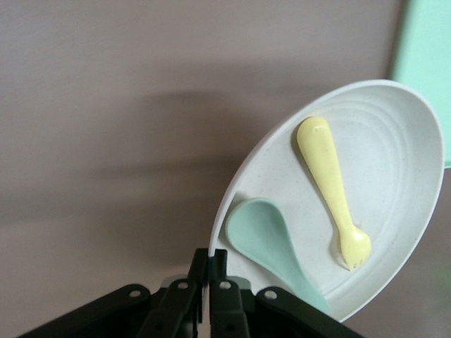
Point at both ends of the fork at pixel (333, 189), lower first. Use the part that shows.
(363, 268) and (305, 118)
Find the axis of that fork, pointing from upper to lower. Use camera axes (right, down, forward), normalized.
x=0.47, y=0.74, z=0.48
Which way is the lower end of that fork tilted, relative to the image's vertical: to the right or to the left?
Right
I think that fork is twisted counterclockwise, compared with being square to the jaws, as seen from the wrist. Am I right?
Yes
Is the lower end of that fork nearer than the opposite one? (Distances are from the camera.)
No
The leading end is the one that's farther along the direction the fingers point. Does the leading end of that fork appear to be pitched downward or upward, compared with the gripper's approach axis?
Down
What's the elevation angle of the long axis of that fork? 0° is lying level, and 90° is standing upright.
2°
